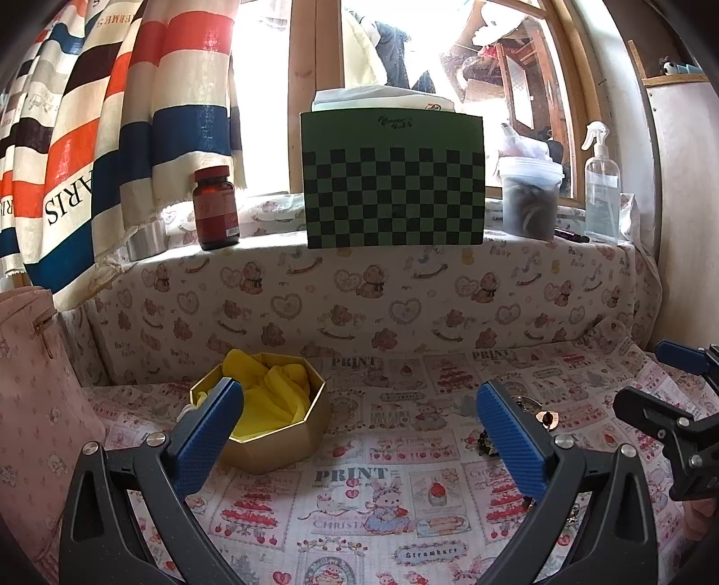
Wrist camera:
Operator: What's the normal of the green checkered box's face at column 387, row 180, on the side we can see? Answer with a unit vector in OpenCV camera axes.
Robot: [0.01, 0.38, -0.92]
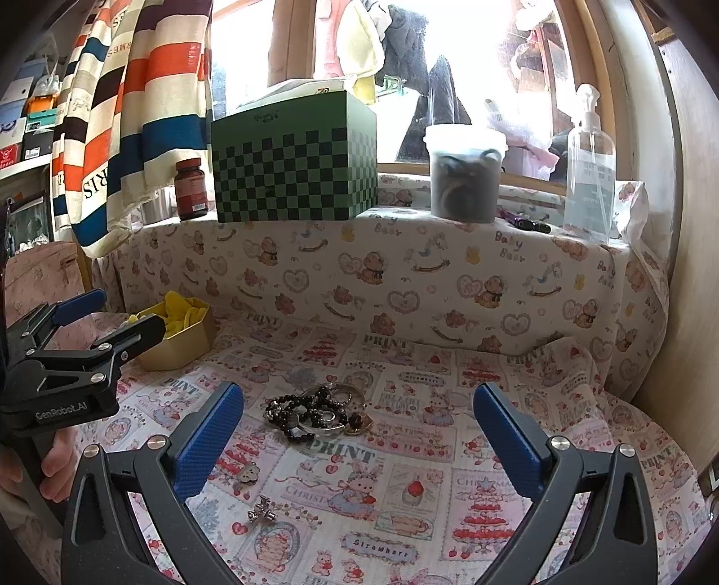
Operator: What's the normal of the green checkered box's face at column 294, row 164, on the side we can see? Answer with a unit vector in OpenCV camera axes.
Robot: [-0.27, 0.43, -0.86]
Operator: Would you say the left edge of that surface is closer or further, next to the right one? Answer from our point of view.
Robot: further
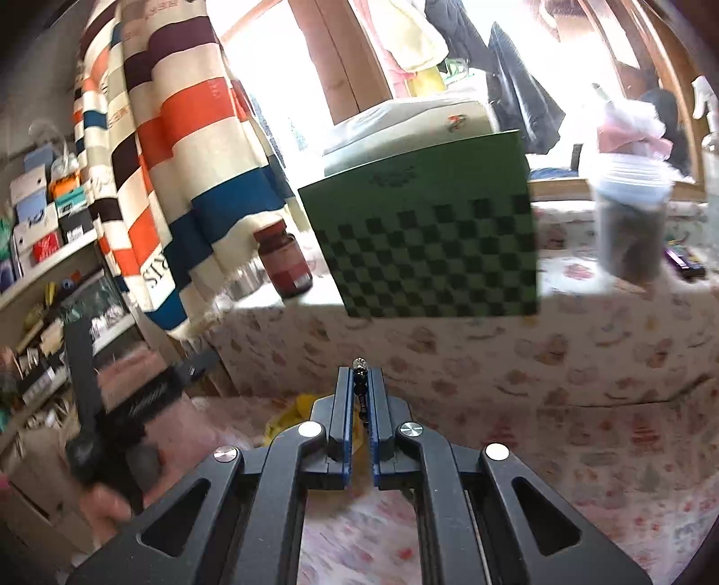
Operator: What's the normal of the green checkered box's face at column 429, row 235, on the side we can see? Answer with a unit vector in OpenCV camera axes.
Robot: [-0.43, 0.54, -0.73]
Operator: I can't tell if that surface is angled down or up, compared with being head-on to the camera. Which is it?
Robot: down
